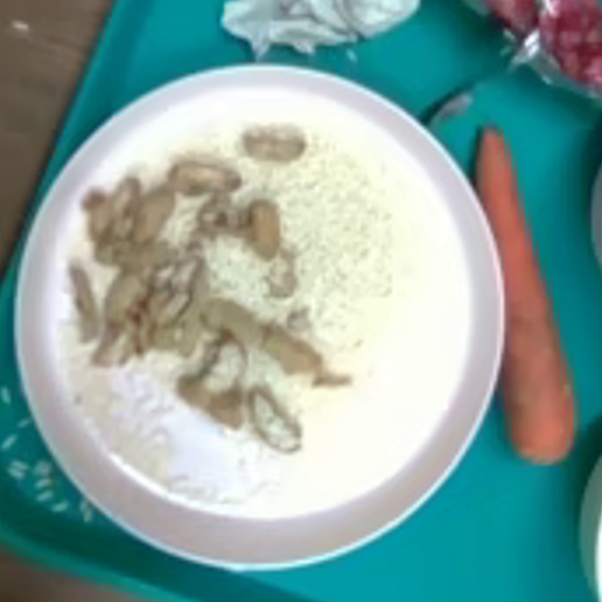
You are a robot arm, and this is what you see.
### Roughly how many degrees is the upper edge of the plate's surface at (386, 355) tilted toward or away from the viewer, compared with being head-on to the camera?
8 deg toward the viewer

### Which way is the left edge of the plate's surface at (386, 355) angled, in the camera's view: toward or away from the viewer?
toward the viewer

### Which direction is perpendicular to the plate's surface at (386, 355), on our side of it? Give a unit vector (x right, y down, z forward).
x=0.13, y=0.09, z=-0.99

